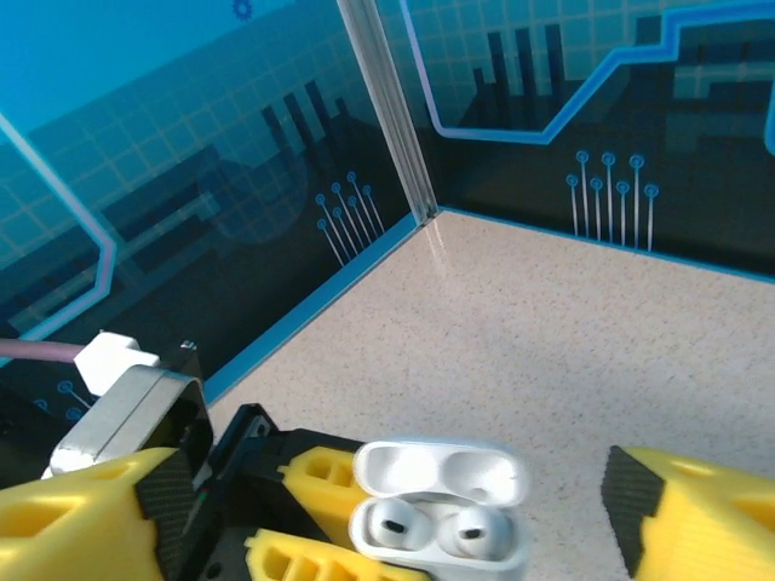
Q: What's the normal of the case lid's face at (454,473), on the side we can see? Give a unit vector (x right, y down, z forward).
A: x=-0.28, y=-0.03, z=-0.96
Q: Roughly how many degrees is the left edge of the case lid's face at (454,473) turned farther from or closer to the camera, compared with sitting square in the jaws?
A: Farther from the camera by 15 degrees.
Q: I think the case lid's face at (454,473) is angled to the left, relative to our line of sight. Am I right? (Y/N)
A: Y
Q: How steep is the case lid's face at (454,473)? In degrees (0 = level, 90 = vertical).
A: 48 degrees.
